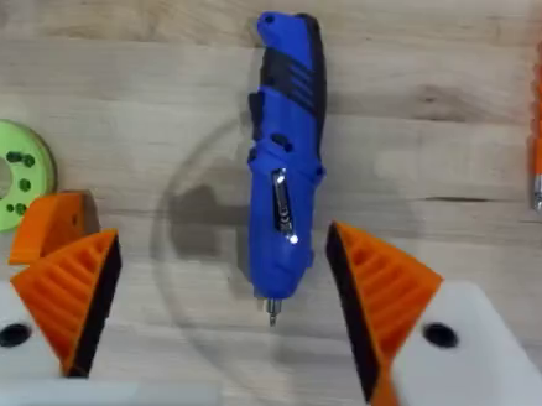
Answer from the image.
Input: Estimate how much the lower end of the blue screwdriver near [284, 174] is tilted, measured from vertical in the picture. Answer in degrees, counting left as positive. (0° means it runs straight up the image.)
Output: 5
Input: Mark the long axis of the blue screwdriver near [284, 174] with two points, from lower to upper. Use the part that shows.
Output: [270, 324] and [298, 12]
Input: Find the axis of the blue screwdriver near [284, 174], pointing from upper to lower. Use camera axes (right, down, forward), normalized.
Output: x=-0.09, y=1.00, z=0.03
